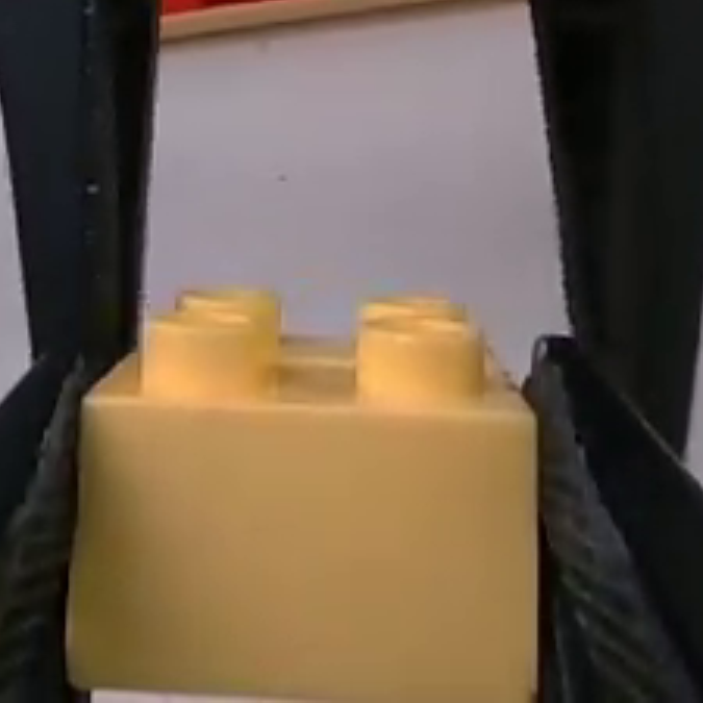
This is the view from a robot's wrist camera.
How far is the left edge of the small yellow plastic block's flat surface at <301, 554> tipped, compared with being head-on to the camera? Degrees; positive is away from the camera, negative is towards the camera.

3

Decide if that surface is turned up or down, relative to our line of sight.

Down

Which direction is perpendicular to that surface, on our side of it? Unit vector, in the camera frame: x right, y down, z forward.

(-0.02, 0.18, -0.98)

